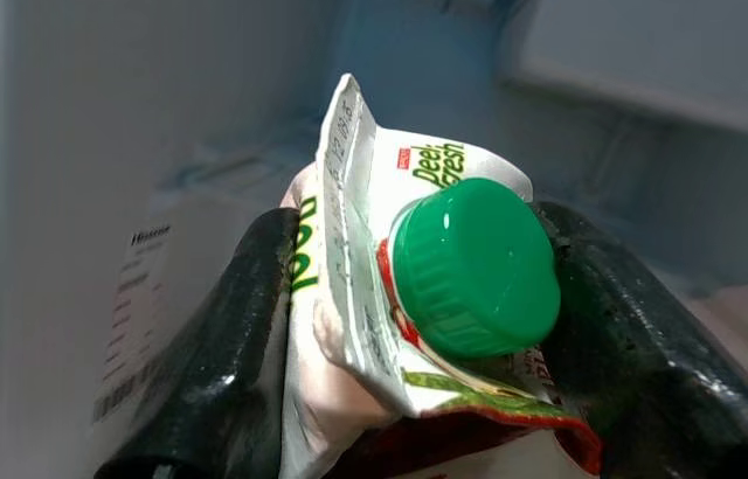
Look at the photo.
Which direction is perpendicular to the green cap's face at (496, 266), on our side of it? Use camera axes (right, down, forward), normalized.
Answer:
[0.43, -0.32, -0.84]
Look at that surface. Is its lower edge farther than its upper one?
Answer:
no
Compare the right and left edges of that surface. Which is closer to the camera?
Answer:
left
